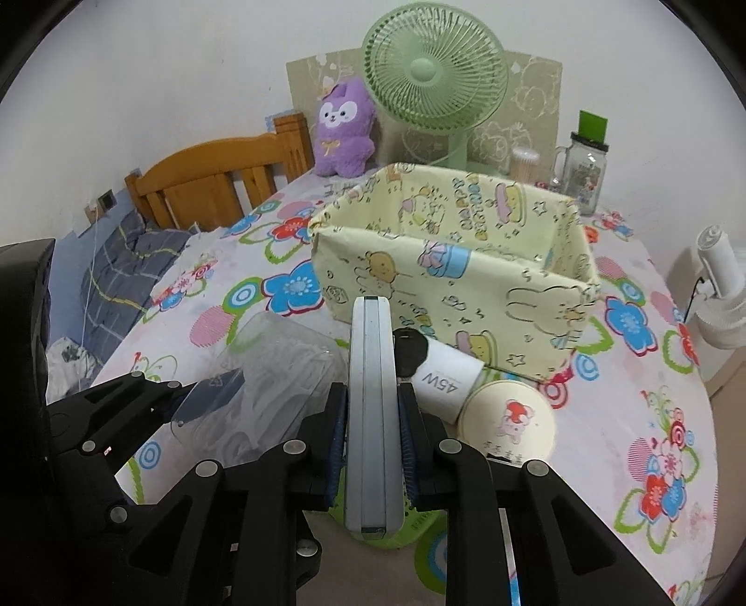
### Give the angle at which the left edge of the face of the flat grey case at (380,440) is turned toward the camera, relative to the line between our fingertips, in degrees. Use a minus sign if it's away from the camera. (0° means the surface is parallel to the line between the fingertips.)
-3

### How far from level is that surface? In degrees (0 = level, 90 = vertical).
7 deg

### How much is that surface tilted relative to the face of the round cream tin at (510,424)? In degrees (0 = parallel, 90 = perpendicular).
8 deg

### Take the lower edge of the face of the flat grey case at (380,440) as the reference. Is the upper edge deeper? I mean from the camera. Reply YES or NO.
YES

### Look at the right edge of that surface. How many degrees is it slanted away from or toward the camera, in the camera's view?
1 deg toward

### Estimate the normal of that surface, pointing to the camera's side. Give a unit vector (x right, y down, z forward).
(-0.04, -0.80, -0.60)

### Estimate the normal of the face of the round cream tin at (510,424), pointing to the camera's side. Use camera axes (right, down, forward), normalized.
(-0.09, -0.70, -0.70)

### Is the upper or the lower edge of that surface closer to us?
Lower

